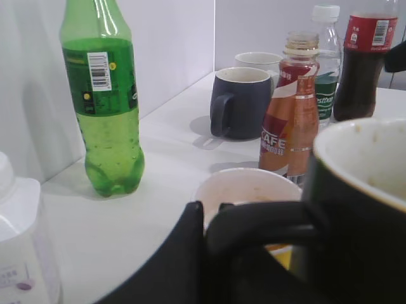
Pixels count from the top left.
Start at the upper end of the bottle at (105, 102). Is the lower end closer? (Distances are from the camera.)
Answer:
No.
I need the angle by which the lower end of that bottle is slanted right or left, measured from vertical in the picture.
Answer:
7° right.
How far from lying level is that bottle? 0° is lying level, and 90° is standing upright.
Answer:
86°.
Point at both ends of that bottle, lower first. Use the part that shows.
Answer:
(116, 195) and (92, 0)
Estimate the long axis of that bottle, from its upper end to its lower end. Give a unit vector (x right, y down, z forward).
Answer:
(-0.01, 0.91, 0.42)
